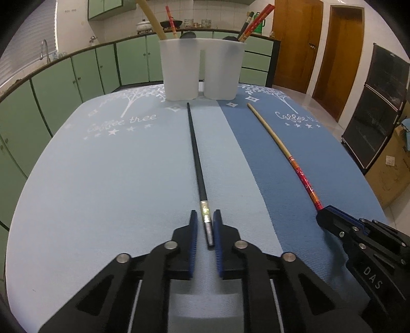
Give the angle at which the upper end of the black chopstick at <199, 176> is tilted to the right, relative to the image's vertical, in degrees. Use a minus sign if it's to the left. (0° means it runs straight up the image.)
-10
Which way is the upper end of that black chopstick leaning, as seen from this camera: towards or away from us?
away from us
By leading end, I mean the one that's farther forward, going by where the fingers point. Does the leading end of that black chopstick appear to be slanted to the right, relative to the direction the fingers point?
no
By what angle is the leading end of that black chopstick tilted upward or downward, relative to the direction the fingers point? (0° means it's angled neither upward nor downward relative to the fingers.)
35 deg upward
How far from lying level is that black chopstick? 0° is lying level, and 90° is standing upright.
1 deg
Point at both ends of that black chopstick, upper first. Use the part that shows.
<187, 103> and <212, 248>
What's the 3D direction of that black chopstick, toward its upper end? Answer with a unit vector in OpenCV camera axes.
[-0.15, -0.73, 0.67]
